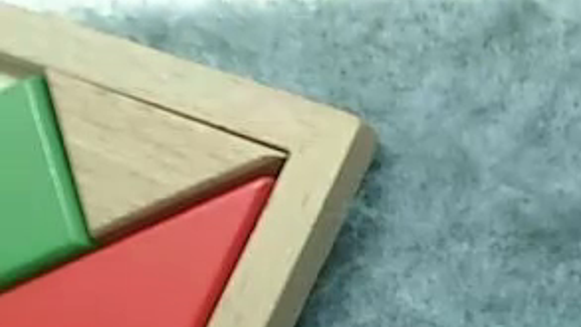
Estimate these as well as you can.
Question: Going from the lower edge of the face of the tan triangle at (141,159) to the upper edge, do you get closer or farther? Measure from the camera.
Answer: farther

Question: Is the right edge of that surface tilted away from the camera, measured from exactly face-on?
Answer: no

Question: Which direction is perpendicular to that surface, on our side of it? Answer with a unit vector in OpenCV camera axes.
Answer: x=-0.40, y=-0.37, z=-0.84

